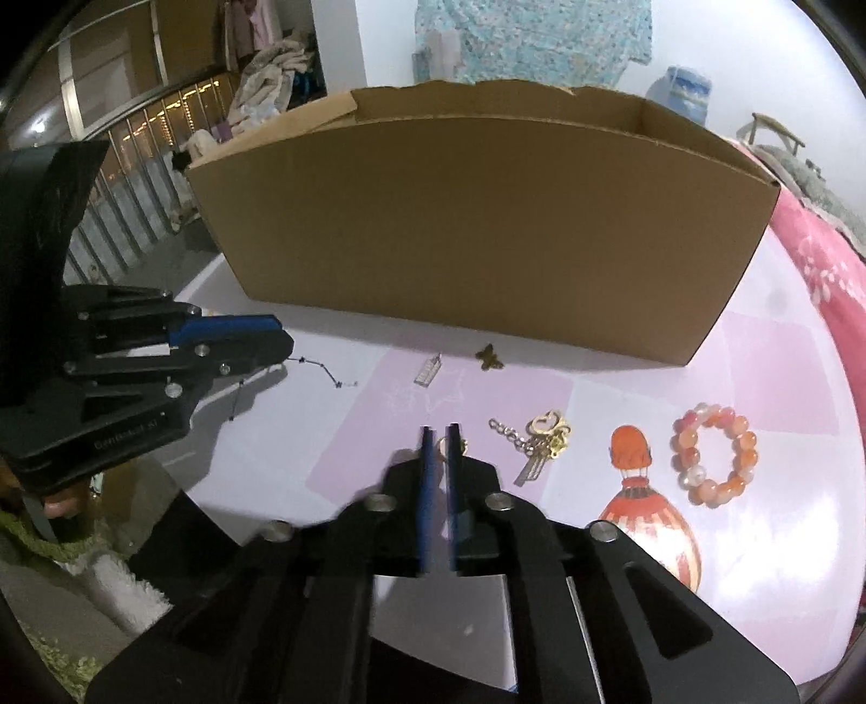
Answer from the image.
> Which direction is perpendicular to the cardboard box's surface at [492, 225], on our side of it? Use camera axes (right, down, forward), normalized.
(-0.32, 0.78, -0.54)
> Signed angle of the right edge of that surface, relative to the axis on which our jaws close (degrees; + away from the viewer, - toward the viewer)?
-17
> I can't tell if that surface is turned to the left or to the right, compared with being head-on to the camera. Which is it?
To the left.
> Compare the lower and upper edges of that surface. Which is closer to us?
The upper edge.
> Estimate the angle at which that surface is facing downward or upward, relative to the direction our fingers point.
40 degrees downward.
